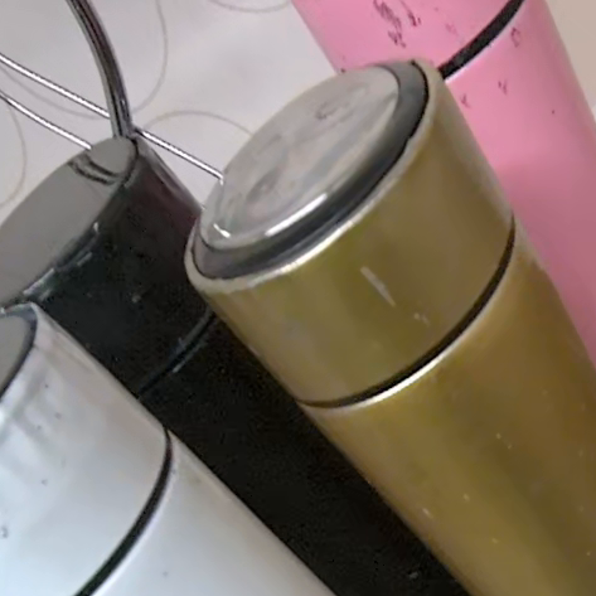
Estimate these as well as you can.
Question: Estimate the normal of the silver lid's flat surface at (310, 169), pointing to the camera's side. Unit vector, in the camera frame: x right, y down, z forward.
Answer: [-0.60, -0.70, -0.39]

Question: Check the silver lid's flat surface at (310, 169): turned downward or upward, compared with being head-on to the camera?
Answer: up

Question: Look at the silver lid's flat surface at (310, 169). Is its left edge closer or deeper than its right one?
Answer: deeper

